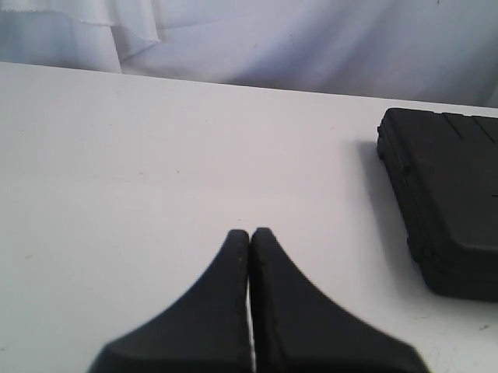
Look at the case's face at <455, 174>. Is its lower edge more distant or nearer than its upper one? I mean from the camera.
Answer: nearer
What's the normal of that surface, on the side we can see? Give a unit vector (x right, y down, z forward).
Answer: [0.06, -0.80, -0.60]
